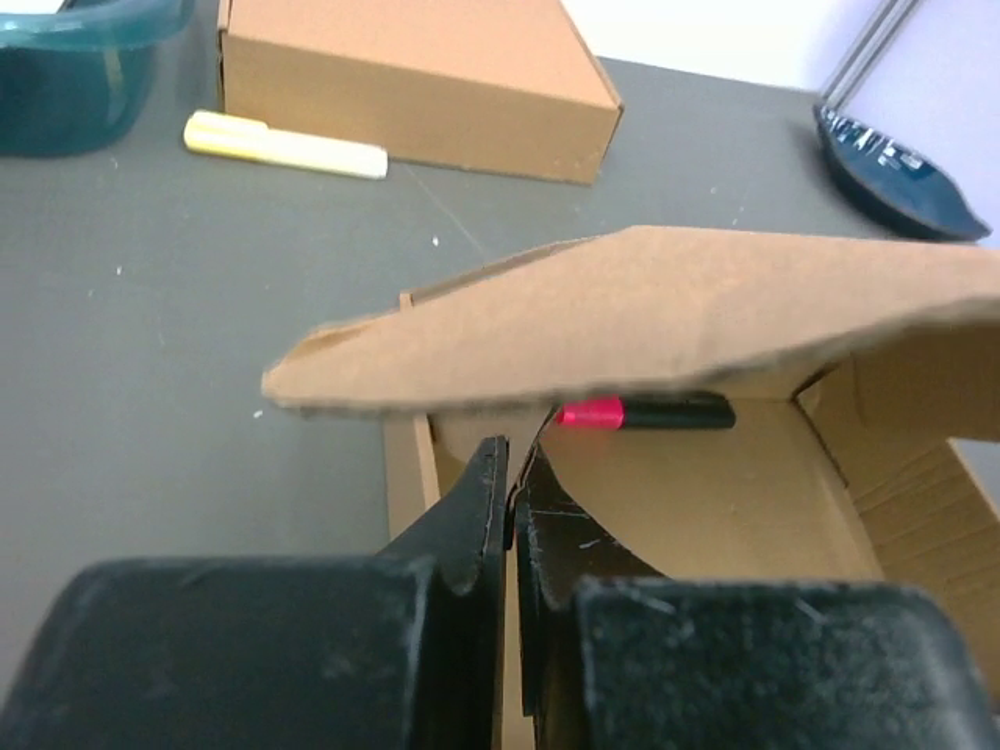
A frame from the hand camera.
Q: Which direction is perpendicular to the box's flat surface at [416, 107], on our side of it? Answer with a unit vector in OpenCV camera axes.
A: x=0.22, y=0.73, z=-0.65
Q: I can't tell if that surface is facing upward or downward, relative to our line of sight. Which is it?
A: Downward
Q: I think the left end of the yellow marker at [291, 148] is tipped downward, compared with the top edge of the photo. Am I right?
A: No
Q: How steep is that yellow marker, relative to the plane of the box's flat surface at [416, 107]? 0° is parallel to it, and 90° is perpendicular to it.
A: 0 deg
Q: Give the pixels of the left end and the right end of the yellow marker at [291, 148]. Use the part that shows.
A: [183, 129] and [387, 166]
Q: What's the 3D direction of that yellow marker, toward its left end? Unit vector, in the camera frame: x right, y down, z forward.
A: x=-0.93, y=-0.06, z=-0.37
